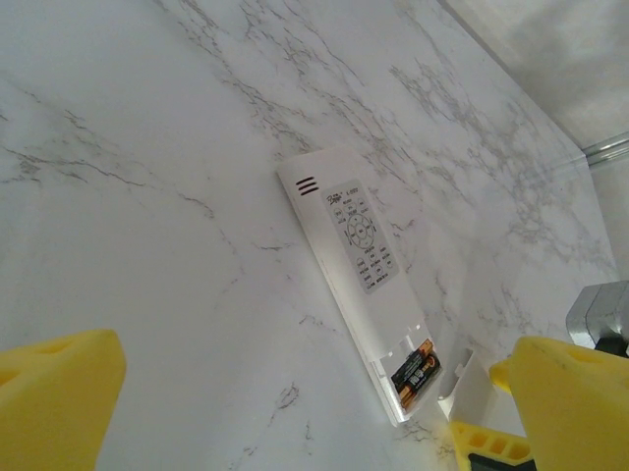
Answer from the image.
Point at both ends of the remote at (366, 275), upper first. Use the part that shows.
(311, 149) and (426, 413)
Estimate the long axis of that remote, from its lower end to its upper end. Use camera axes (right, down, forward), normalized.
[-0.40, -0.92, -0.03]
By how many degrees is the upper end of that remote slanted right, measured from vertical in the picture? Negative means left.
-24
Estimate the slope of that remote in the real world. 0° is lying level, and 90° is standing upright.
1°
